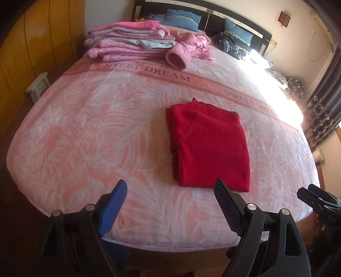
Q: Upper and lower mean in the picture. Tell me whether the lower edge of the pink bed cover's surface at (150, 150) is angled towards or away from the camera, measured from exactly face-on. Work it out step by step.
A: Normal (right, down, forward): (0.19, -0.54, -0.82)
Result: towards
